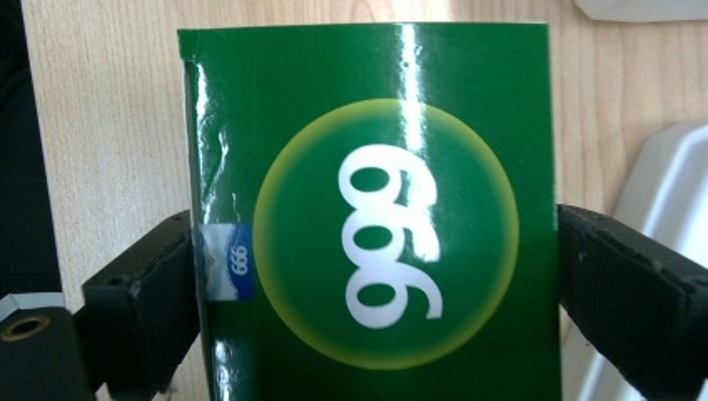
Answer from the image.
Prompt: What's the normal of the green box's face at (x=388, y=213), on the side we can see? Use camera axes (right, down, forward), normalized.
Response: [0.06, 0.05, -1.00]

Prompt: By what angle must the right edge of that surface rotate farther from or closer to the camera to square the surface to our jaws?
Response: Turn it closer to the camera by 3°.

